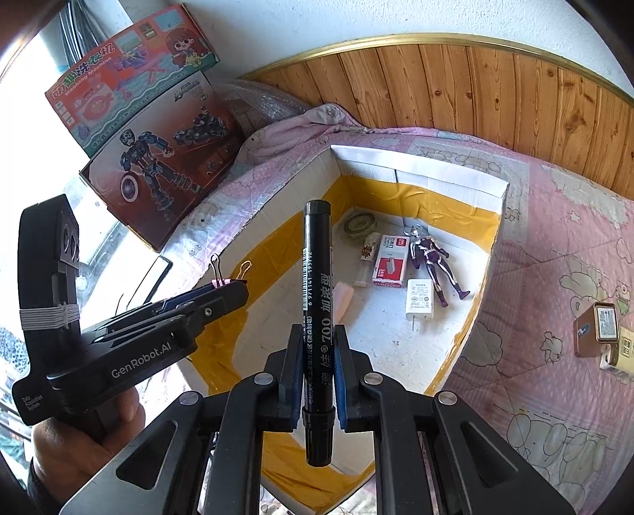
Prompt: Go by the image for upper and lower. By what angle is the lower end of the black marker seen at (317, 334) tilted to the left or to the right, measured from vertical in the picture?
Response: 0°

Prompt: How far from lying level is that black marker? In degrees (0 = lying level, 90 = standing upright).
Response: 23°

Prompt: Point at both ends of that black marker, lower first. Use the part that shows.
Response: (318, 466) and (317, 199)

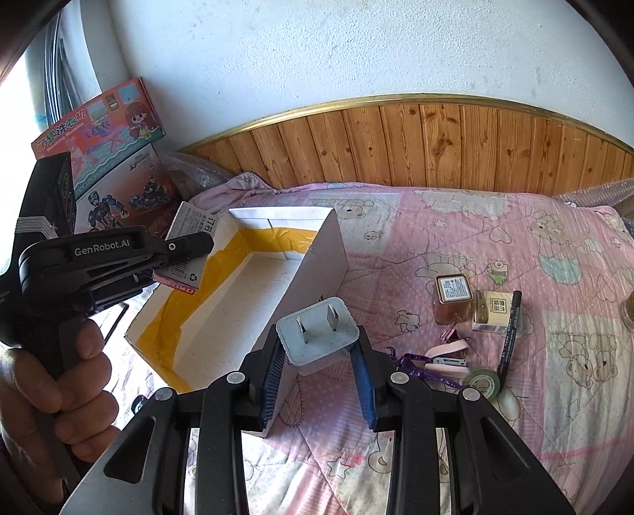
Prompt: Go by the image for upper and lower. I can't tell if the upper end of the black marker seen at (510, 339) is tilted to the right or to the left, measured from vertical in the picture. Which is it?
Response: Right

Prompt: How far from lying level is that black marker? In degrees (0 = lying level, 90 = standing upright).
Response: 16°

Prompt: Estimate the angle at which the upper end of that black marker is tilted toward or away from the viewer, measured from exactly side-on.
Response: 16° away

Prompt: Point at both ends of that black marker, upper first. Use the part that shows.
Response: (517, 290) and (497, 387)

